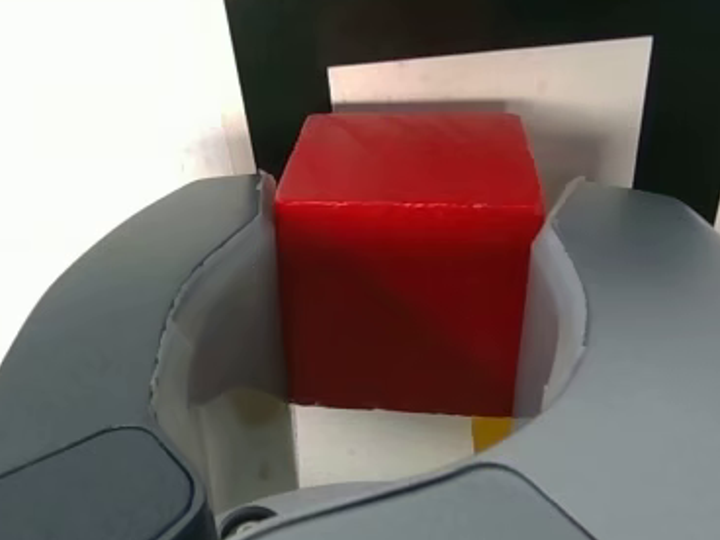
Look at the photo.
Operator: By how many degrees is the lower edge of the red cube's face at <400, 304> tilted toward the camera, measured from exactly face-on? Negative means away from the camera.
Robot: -30
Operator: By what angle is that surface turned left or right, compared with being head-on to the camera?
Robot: Left by 3 deg
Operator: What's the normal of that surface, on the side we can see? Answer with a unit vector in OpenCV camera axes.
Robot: x=-0.09, y=0.46, z=-0.88
